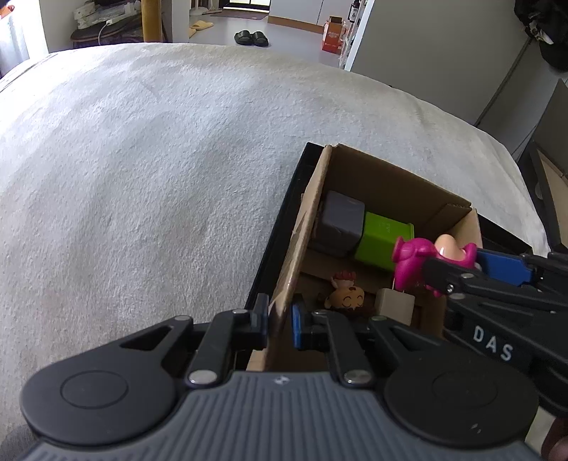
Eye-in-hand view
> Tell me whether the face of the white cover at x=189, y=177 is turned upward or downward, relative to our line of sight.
Up.
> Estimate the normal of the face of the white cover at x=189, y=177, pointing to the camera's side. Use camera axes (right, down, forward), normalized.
(0.17, -0.53, -0.83)
